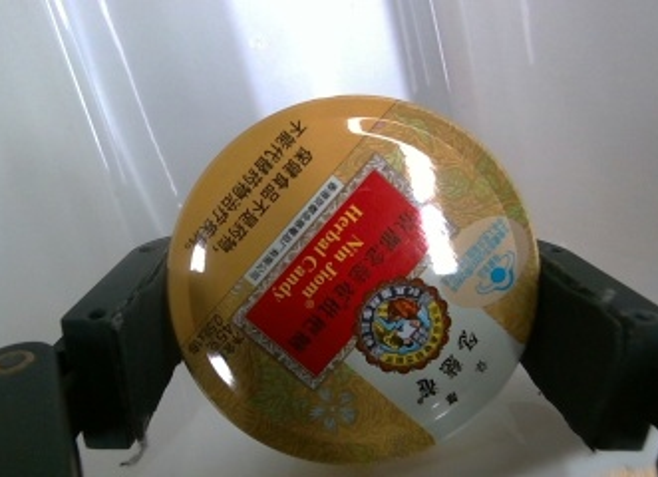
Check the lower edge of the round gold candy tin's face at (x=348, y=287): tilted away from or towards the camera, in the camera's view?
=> Away.
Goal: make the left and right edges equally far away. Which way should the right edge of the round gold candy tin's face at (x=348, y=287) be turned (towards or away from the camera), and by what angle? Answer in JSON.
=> {"turn": "towards", "degrees": 7}
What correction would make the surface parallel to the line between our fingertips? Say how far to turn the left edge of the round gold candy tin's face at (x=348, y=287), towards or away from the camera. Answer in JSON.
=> {"turn": "away", "degrees": 1}
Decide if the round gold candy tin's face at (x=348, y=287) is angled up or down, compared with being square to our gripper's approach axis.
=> Up.
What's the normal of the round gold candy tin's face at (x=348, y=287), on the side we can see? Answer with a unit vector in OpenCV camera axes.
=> [0.07, 0.14, -0.99]
